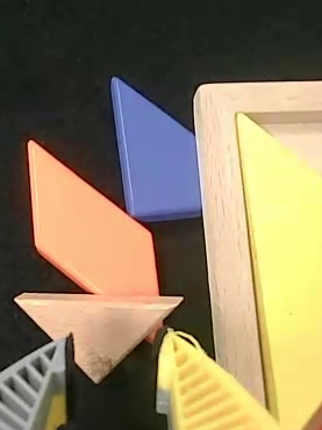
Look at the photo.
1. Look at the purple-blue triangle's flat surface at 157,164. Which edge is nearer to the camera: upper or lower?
the lower edge
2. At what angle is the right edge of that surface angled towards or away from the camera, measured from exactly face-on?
7° away from the camera
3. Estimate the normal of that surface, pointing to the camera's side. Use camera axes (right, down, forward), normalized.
[0.12, -0.33, -0.94]
